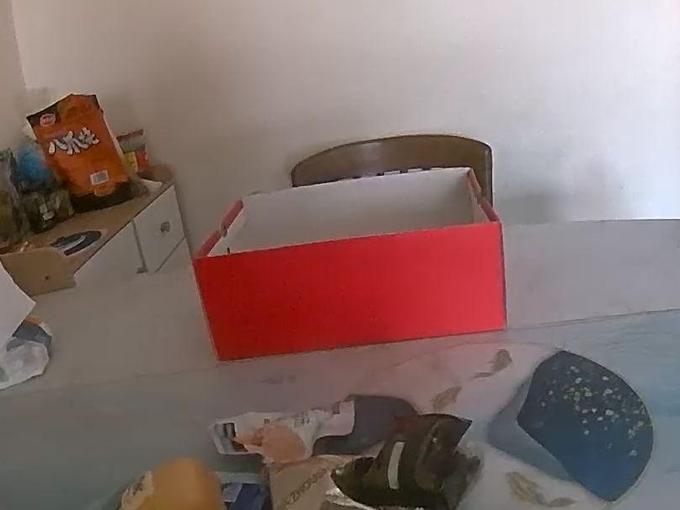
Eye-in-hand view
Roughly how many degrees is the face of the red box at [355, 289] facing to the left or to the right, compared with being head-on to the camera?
to the left by 2°
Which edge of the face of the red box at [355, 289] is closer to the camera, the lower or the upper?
the upper edge
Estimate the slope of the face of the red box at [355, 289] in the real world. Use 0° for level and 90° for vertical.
87°
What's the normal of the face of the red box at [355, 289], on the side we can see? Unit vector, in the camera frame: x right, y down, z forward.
[-0.06, 0.39, -0.92]
